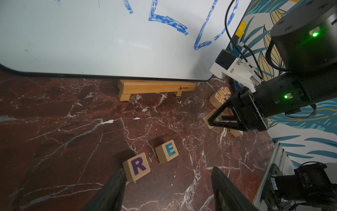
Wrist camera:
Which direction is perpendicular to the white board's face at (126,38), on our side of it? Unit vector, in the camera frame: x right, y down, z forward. (0.56, 0.59, -0.58)
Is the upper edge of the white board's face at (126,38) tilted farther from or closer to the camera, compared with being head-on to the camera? closer
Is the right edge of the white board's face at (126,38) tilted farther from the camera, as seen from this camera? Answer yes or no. yes
